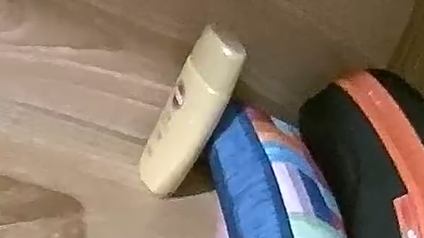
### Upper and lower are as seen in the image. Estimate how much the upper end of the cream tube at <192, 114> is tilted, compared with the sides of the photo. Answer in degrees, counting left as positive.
-27

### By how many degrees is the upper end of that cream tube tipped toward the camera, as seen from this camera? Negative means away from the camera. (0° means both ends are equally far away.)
25

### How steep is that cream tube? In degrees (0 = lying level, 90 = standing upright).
89 deg.

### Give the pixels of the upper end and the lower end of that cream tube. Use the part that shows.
<229, 36> and <150, 190>

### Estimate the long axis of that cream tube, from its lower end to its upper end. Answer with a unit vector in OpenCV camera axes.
(0.47, -0.78, -0.40)

